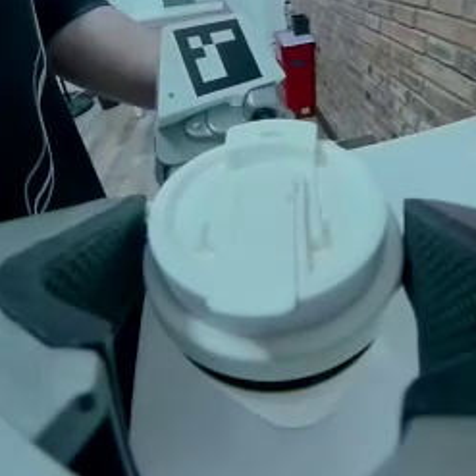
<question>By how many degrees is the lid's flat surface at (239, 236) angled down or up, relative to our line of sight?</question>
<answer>up by 25°</answer>
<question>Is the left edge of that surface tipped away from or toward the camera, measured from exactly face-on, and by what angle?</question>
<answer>away from the camera by 9°</answer>
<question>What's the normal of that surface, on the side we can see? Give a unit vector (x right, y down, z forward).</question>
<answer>(-0.15, -0.41, -0.90)</answer>
